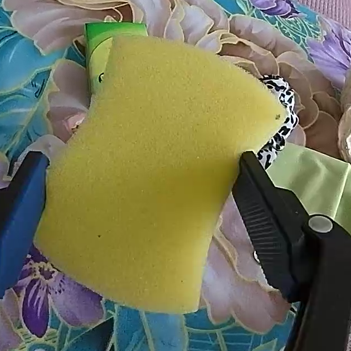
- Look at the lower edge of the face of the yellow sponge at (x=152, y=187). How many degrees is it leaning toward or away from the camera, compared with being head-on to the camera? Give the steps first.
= Normal (right, down, forward): [0.09, -0.11, -0.99]
Result: Toward by 4 deg
